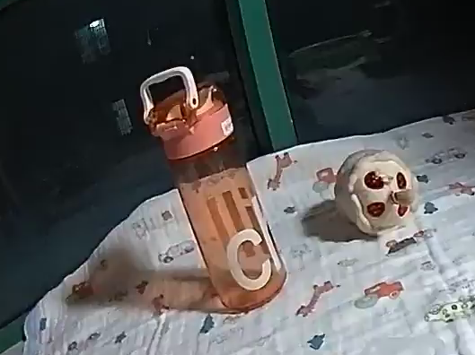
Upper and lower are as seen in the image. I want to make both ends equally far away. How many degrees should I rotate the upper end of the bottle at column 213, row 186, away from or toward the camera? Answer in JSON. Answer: {"turn": "away", "degrees": 16}
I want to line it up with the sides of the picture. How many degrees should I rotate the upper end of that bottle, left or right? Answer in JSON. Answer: {"turn": "right", "degrees": 21}
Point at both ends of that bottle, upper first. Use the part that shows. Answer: column 172, row 66 and column 262, row 304
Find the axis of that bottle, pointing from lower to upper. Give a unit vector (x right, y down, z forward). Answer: [-0.36, -0.89, -0.26]
